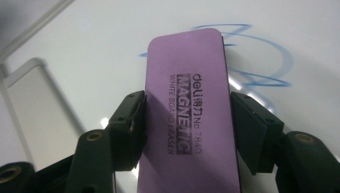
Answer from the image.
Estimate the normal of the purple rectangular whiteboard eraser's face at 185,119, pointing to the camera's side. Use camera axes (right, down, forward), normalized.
x=-0.26, y=-0.31, z=-0.91

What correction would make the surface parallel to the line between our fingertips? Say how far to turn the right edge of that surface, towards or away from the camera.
turn it away from the camera by 15°

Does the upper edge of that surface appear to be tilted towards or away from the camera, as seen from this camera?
away

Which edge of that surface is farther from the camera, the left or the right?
left

